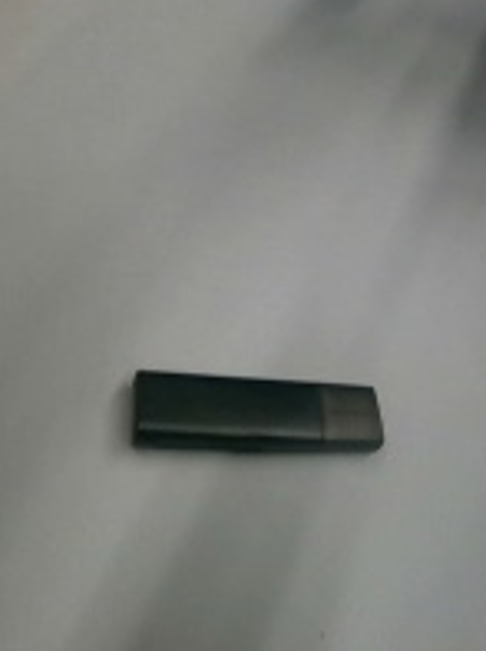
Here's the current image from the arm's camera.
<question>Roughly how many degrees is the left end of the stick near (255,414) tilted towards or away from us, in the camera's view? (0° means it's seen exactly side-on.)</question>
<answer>15° towards</answer>
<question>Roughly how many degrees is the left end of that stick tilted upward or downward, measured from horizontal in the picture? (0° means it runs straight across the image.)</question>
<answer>3° up</answer>
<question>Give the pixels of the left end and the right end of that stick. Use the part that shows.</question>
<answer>(132,408) and (381,420)</answer>
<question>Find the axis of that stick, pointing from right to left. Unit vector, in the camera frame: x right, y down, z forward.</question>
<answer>[-0.97, -0.07, -0.23]</answer>
